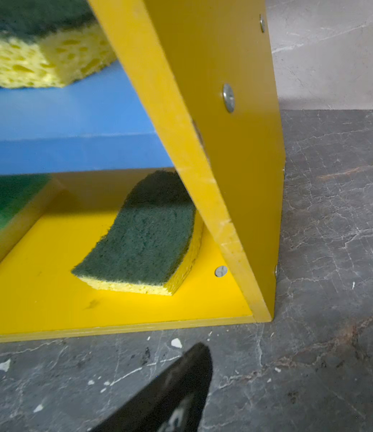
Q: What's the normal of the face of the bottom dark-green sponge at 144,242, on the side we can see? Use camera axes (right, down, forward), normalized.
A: [-0.38, -0.65, -0.66]
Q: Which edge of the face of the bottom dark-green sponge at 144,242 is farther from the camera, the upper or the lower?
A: the upper edge
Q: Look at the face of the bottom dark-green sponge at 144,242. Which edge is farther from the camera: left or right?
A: the left edge
